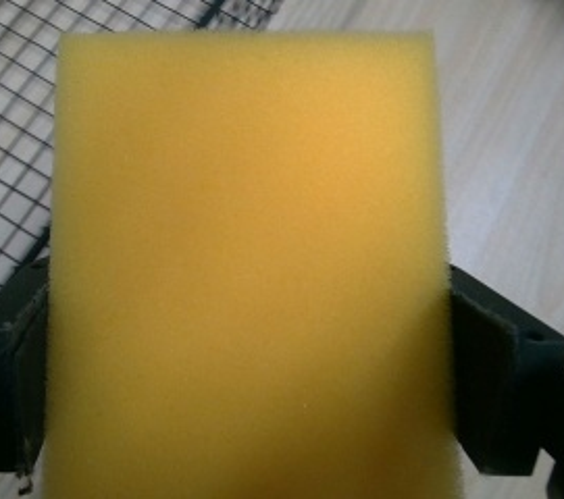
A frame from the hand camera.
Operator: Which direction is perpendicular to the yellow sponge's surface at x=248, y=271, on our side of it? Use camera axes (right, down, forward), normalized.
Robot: [0.20, -0.06, -0.98]
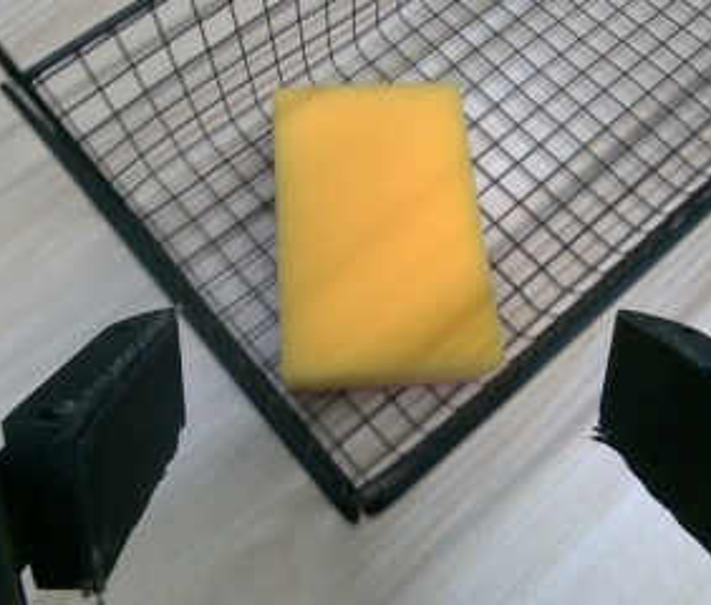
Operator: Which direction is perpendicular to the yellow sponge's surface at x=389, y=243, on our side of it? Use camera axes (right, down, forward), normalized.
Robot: [0.05, -0.32, -0.95]
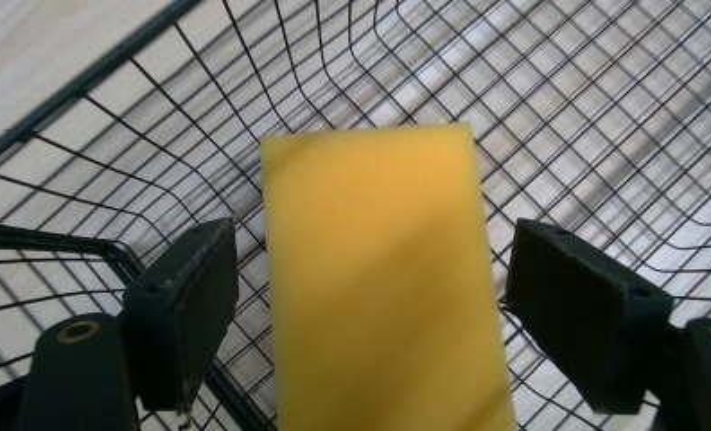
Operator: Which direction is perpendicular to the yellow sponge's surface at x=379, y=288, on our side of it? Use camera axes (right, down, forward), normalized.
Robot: [0.05, -0.17, -0.98]
